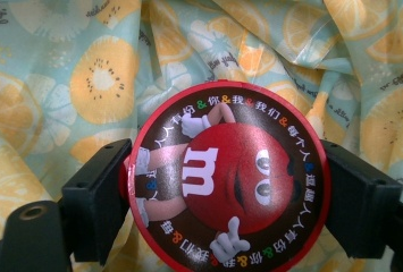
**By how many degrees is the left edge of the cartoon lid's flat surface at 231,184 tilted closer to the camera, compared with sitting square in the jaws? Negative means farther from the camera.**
0

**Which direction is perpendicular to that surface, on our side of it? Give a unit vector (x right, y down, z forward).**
(0.02, -0.09, -1.00)

